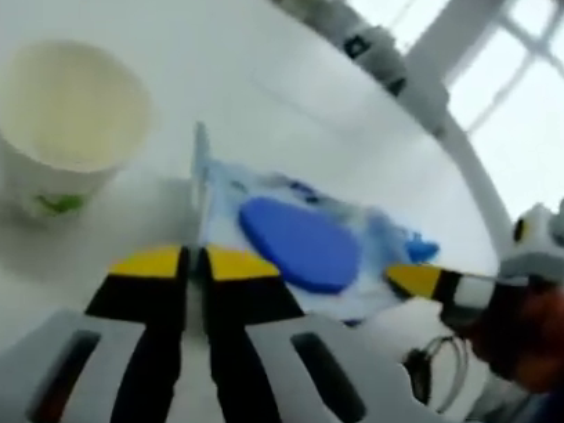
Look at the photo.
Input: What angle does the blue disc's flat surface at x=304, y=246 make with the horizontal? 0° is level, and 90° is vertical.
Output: 10 degrees
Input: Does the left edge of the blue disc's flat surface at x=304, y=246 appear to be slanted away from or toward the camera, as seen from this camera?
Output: Toward the camera
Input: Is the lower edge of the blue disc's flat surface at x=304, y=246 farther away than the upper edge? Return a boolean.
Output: False
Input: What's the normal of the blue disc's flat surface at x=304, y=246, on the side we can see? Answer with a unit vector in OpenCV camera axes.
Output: (0.57, -0.61, -0.56)
